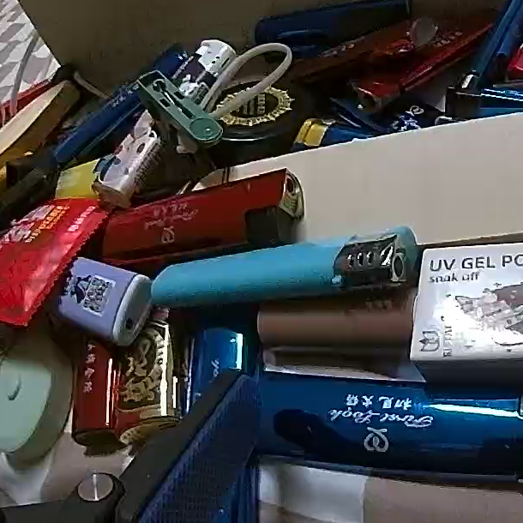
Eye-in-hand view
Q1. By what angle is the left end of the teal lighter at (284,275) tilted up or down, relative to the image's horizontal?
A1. Down by 7°.

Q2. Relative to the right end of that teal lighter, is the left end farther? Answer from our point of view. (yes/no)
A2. Yes.

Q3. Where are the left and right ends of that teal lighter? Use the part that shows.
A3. (149,290) and (422,258)

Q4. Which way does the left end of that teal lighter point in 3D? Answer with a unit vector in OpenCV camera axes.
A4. x=-0.79, y=0.11, z=0.60

